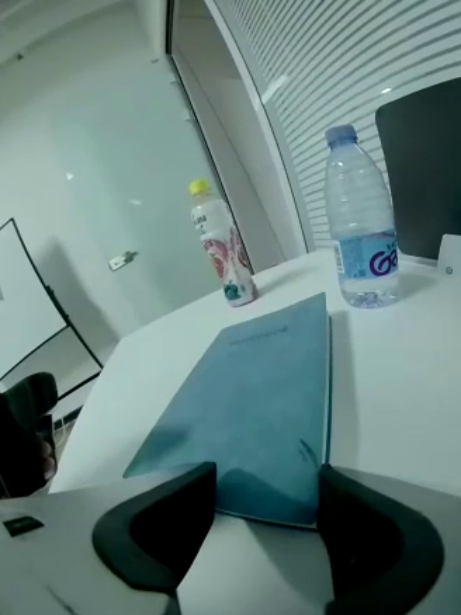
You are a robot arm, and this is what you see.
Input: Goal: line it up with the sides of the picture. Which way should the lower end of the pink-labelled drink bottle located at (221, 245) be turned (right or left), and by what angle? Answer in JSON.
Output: {"turn": "left", "degrees": 21}
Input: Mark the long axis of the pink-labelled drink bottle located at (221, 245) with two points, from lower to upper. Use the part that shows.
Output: (245, 304) and (196, 180)
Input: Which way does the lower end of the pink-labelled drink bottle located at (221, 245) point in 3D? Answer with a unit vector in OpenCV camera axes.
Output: x=0.38, y=0.88, z=0.29
